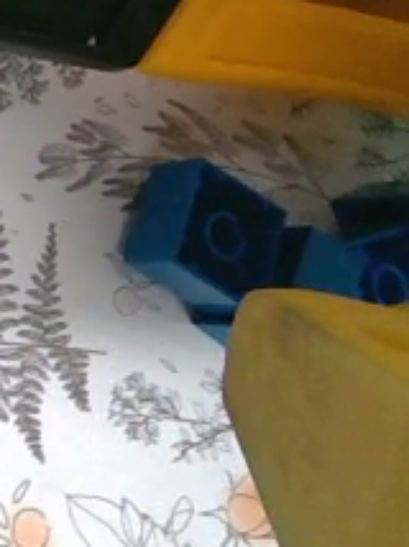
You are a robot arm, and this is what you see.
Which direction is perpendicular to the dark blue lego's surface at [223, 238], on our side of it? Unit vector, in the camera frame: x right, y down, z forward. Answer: x=0.62, y=-0.03, z=-0.79
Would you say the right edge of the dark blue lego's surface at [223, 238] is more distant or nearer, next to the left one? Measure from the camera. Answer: more distant
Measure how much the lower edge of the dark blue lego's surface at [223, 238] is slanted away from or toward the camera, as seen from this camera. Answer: toward by 4 degrees
